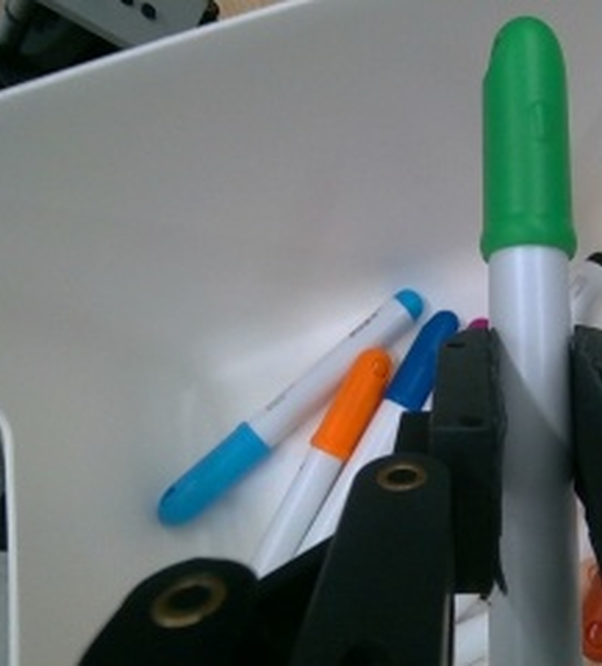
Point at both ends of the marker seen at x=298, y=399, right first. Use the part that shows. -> x=415, y=293 and x=163, y=521
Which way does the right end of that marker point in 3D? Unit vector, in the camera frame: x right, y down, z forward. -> (0.74, -0.67, 0.08)
